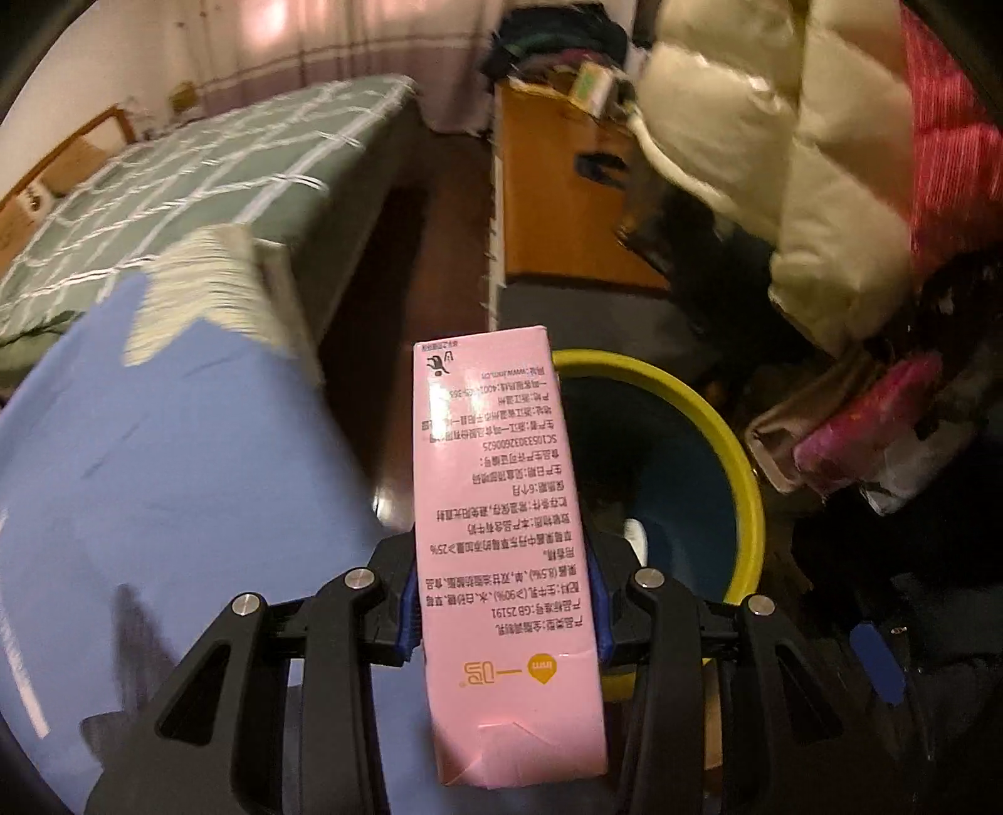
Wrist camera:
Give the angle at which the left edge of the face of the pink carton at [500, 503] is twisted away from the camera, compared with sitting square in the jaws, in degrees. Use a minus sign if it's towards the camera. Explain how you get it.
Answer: Normal (right, down, forward): x=-0.04, y=-0.43, z=-0.90
Line between the fingertips: x=1.00, y=0.01, z=0.02
Result: 4
